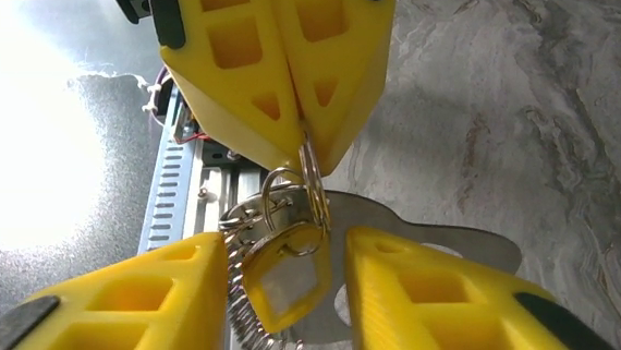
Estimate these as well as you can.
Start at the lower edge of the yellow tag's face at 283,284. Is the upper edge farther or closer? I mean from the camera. closer
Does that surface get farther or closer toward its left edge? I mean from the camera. closer
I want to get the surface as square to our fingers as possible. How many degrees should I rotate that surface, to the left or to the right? turn it 15 degrees to the left
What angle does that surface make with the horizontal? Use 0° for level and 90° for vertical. 62 degrees
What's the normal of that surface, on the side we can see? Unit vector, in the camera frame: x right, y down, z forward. (0.32, 0.47, -0.82)
